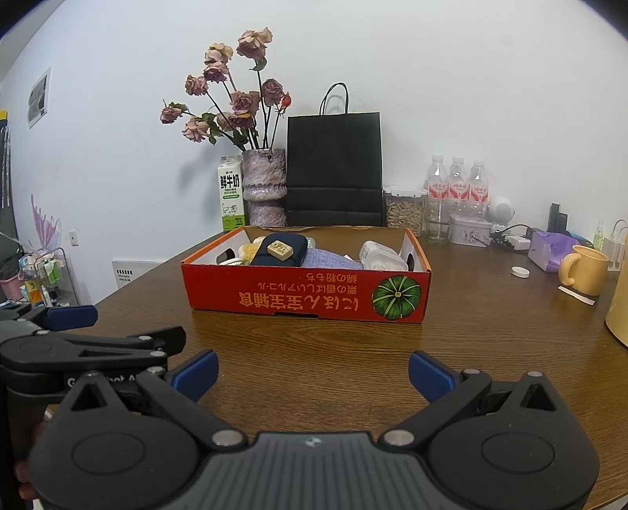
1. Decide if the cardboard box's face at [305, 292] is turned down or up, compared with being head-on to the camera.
Down.
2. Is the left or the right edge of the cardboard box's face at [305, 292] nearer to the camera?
The right edge.
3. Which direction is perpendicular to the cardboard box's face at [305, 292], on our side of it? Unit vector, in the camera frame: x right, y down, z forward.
[-0.17, 0.36, -0.92]
